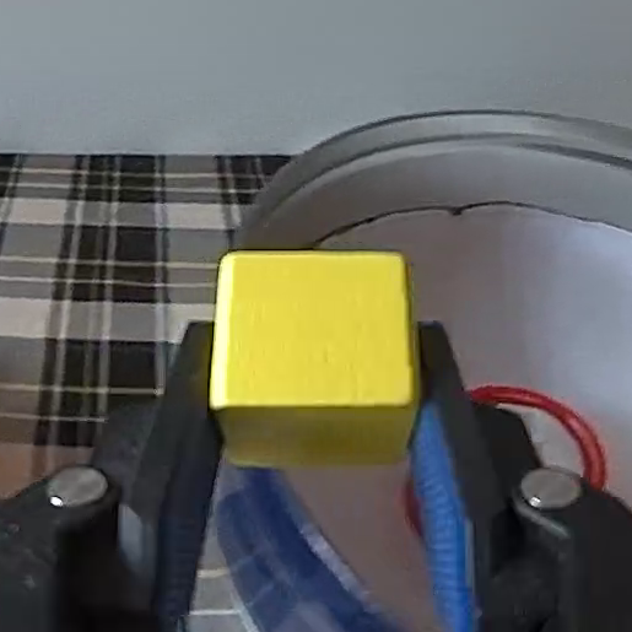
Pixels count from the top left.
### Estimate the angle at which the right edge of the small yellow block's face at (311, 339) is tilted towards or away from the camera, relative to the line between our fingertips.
4 degrees towards the camera

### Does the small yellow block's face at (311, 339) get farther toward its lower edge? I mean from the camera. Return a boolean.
false

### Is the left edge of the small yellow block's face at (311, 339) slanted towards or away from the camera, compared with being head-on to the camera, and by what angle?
4 degrees away from the camera

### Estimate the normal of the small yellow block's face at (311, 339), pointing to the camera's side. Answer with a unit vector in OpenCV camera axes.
x=-0.05, y=-0.43, z=-0.90

